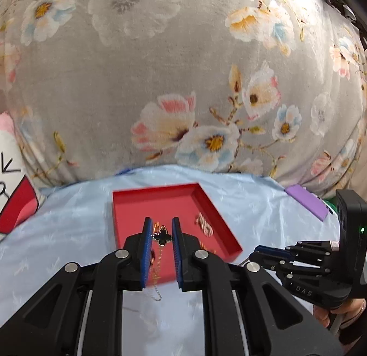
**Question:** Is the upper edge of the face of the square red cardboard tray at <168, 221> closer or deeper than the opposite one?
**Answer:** deeper

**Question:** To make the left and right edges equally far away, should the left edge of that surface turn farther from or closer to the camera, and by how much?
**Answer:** turn it farther from the camera by 9 degrees

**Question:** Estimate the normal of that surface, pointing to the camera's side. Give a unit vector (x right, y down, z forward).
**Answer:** x=0.17, y=-0.80, z=-0.57

